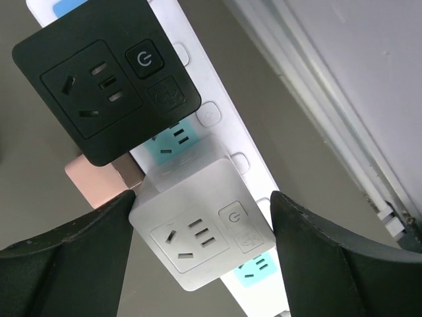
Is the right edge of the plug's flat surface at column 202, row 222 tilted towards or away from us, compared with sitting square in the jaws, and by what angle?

7 degrees away from us

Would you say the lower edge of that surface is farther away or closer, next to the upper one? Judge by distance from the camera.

farther away

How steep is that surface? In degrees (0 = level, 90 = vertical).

3 degrees

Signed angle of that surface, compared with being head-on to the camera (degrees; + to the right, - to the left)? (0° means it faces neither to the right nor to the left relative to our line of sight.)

7

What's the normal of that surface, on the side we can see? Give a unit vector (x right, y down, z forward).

(0.13, 0.30, -0.94)

